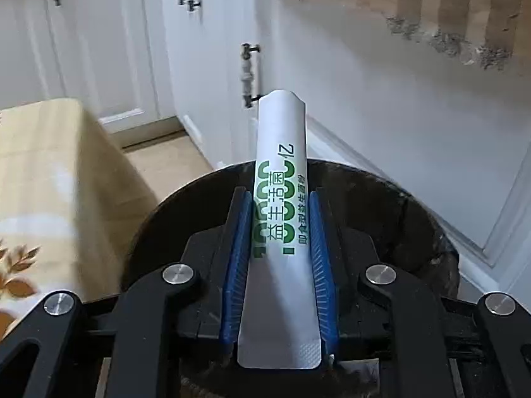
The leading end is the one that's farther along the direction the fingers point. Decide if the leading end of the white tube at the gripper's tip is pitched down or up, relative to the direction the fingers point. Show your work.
Ends: upper (282, 90); lower (280, 369)
Axis, lower to upper (right, down, forward): x=0.03, y=-0.82, z=0.57
Fingers: x=0.04, y=-0.48, z=0.88
Result: Up
